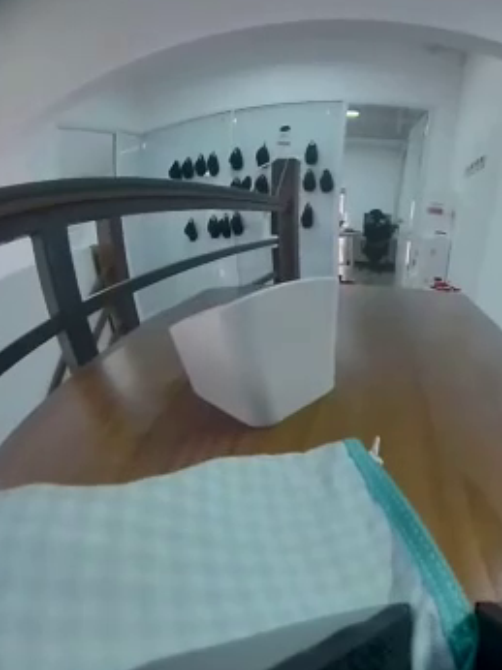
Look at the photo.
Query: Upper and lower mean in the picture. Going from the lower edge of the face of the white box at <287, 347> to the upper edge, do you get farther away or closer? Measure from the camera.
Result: Closer.
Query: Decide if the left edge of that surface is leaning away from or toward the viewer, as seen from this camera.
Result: Toward.
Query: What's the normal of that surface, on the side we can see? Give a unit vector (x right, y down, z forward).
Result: x=0.54, y=0.20, z=-0.82
